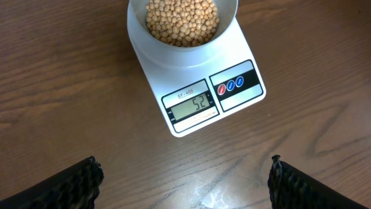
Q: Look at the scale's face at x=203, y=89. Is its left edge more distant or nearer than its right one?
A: nearer
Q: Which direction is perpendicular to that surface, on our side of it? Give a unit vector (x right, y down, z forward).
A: (0.12, 0.03, -0.99)
